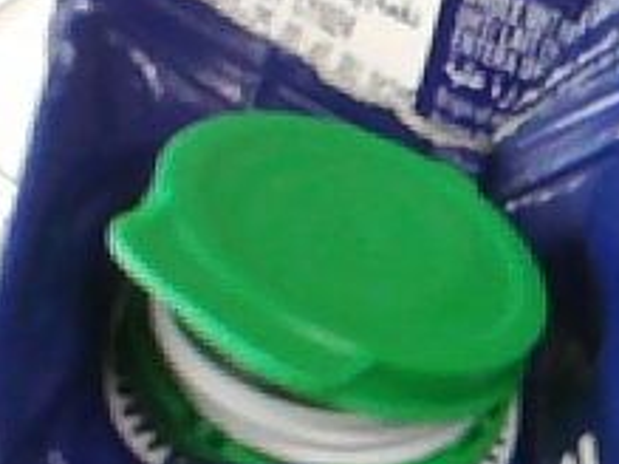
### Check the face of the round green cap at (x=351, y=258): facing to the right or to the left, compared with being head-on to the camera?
to the right

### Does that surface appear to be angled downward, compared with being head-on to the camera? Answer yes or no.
no

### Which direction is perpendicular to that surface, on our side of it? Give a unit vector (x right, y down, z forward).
(0.34, -0.72, -0.60)

